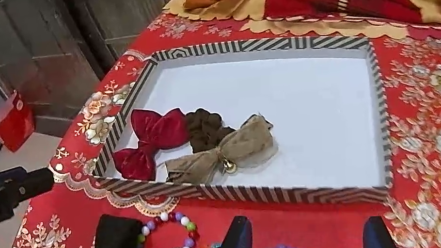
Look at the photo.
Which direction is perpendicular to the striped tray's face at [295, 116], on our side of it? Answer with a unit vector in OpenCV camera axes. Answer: (-0.29, -0.64, -0.72)
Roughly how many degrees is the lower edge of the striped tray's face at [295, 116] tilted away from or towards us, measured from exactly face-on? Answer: 41 deg towards.
